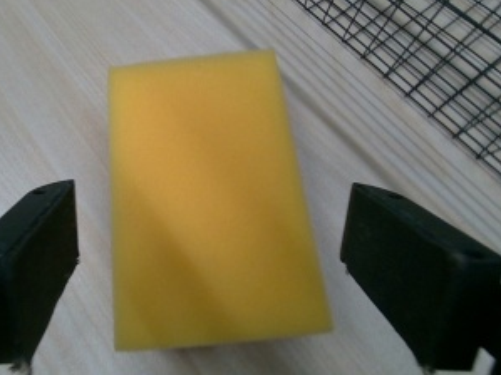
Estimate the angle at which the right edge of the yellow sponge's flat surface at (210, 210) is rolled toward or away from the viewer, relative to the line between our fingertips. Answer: toward the viewer by 5 degrees
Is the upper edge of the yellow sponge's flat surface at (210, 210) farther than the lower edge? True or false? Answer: true
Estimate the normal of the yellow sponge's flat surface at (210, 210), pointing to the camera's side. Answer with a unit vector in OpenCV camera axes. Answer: [0.12, -0.27, -0.96]
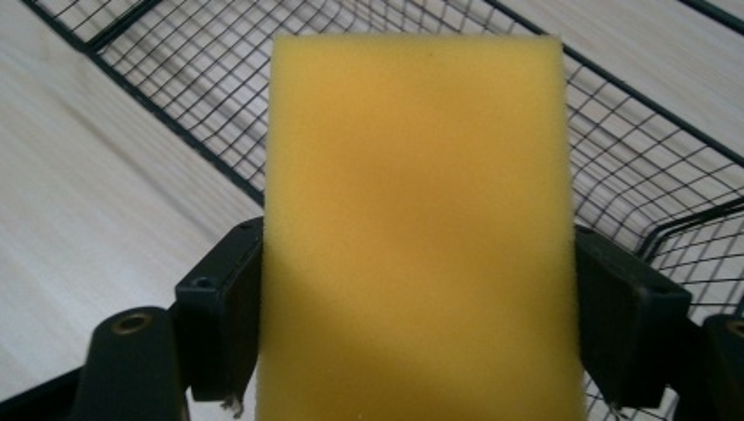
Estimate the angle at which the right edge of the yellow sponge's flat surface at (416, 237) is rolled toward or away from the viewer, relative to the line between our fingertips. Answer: 0 degrees
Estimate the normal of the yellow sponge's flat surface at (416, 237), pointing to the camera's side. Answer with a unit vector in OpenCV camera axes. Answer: [0.01, -0.09, -1.00]
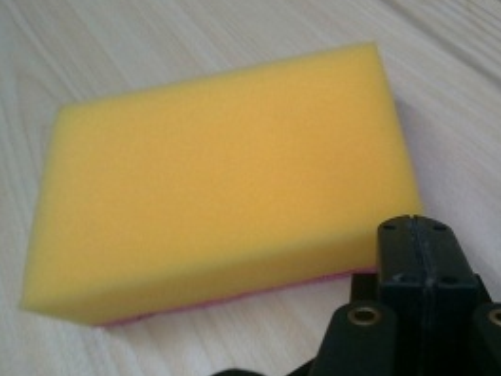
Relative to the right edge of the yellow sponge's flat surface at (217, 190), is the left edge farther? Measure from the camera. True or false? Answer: true
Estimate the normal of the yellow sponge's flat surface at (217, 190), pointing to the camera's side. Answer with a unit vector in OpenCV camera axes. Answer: [-0.34, -0.47, -0.81]
